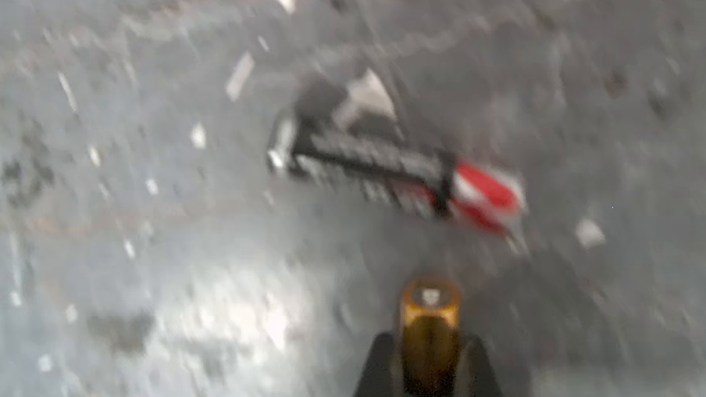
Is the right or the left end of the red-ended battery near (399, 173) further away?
The left end.
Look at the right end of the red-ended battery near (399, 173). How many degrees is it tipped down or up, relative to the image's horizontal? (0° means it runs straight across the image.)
16 deg down.
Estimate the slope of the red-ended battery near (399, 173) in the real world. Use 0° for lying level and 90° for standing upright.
15 deg.
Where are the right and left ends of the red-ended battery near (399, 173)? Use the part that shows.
(525, 210) and (271, 136)
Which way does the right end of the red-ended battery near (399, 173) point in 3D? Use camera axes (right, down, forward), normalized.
[0.90, 0.28, -0.35]
